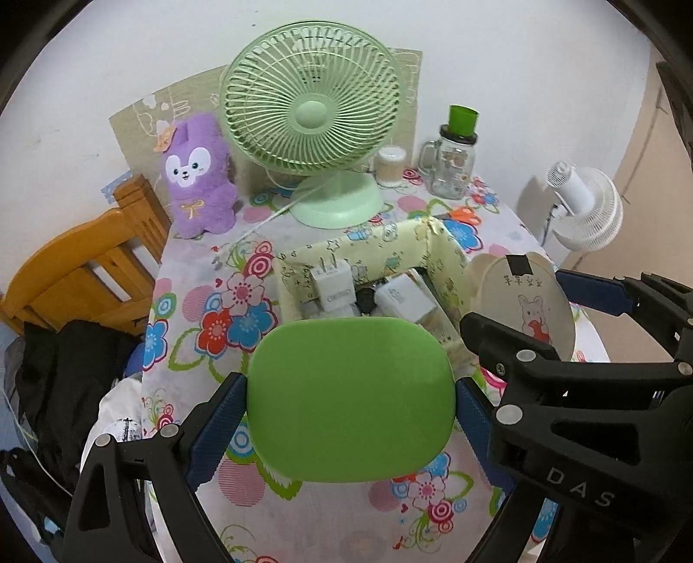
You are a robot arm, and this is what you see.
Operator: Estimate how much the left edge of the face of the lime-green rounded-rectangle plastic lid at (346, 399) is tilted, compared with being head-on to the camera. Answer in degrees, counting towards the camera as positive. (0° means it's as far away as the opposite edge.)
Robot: -1
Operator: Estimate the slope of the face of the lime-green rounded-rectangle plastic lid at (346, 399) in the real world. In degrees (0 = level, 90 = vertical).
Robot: 12 deg
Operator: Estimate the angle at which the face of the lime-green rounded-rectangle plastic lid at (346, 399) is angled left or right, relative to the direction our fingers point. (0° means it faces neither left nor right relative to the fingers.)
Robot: 2 deg left
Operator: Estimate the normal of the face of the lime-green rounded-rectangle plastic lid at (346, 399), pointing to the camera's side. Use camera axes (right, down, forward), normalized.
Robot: (-0.02, -0.43, -0.90)
